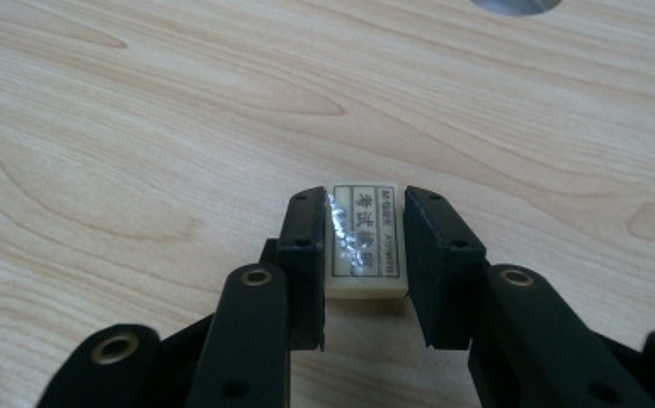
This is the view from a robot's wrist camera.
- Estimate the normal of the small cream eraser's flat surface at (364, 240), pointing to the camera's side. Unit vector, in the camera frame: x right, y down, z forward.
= x=0.05, y=-0.46, z=-0.89
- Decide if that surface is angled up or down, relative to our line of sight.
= up
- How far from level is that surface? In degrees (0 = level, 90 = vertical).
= 3 degrees
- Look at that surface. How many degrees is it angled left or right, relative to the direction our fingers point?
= right by 3 degrees
